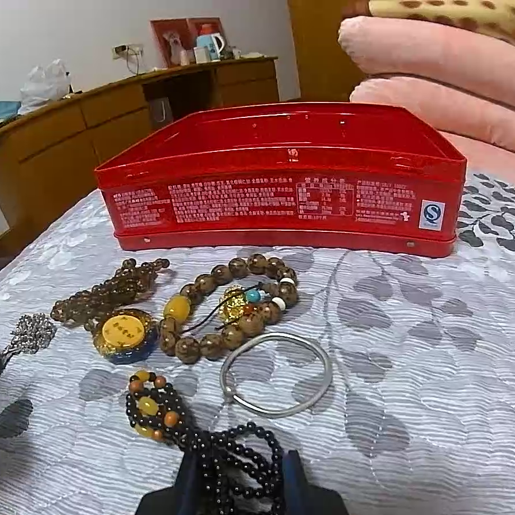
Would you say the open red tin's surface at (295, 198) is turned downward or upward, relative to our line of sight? down
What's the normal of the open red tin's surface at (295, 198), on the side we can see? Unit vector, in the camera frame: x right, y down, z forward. (-0.19, 0.53, -0.83)
